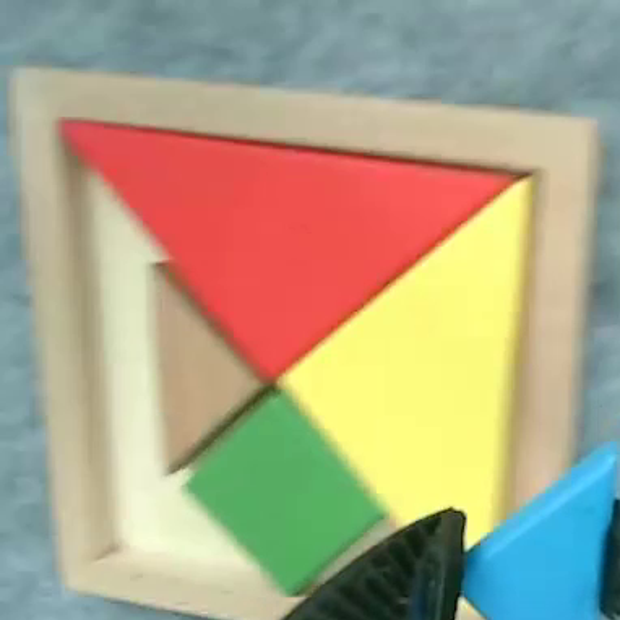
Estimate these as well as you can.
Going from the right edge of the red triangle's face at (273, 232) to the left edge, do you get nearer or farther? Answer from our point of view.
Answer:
farther
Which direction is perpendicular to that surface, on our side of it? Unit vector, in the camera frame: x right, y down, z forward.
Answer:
[-0.45, 0.11, -0.89]
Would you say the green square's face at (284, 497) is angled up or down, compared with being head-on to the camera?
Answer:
down
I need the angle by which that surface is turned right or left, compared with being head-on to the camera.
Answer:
29° left
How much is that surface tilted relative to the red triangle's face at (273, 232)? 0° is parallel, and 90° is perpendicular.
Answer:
1°
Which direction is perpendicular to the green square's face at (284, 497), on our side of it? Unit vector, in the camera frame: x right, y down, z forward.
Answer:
[-0.43, 0.13, -0.89]
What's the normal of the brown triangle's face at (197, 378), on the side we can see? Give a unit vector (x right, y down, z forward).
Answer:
[-0.49, 0.12, -0.86]
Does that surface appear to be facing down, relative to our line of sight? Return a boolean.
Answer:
true
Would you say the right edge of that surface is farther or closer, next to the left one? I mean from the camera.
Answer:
closer
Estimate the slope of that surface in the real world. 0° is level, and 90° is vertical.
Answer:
2°
